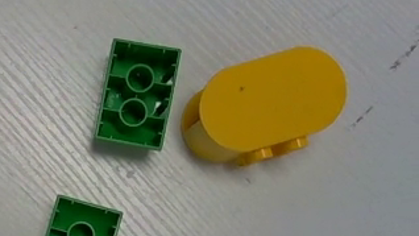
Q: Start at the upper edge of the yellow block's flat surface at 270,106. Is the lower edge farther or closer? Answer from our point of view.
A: Closer.
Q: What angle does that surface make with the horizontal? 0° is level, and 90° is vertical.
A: 1°.
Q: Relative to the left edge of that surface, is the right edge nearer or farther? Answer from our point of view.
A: Farther.
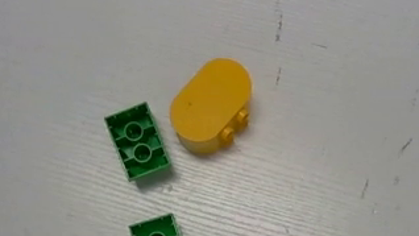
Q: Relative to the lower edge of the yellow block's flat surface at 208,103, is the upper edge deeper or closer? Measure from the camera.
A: Deeper.
